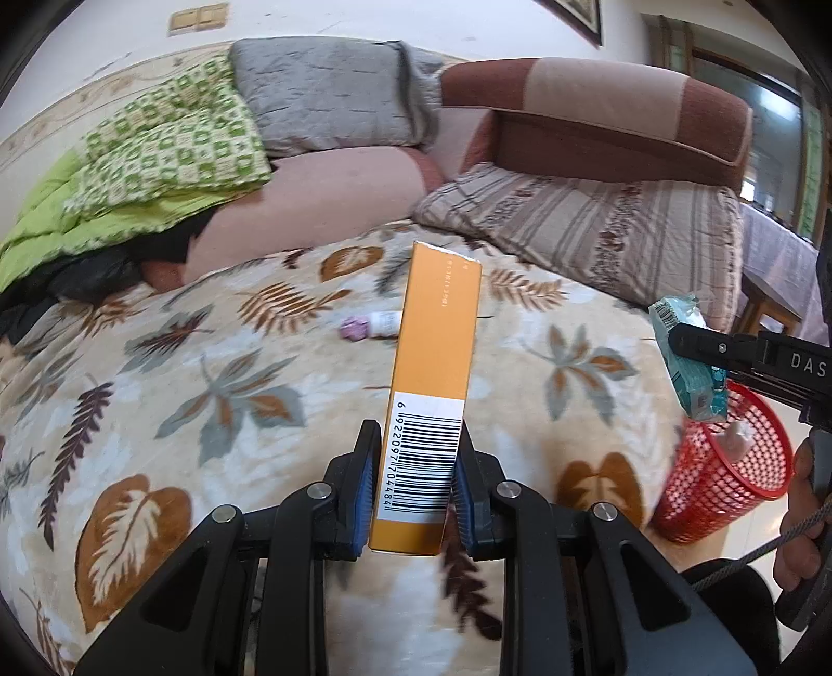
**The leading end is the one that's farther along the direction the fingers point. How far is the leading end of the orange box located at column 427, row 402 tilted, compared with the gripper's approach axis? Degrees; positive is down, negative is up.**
-70

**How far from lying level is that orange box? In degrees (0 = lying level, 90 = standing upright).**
48 degrees

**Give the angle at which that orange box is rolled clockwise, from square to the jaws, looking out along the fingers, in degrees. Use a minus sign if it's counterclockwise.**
9

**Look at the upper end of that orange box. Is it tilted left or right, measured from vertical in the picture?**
right

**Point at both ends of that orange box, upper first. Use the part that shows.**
column 450, row 246 and column 400, row 556

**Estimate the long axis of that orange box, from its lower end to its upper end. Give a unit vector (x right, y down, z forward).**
[0.16, -0.98, 0.11]

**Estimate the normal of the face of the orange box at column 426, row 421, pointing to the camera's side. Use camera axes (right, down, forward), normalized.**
[0.15, -0.09, -0.99]

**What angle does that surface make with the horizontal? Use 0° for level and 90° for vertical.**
50 degrees

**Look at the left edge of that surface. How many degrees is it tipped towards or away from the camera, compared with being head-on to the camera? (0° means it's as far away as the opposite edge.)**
towards the camera by 11 degrees

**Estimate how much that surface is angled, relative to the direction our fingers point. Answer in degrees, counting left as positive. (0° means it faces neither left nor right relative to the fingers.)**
-8

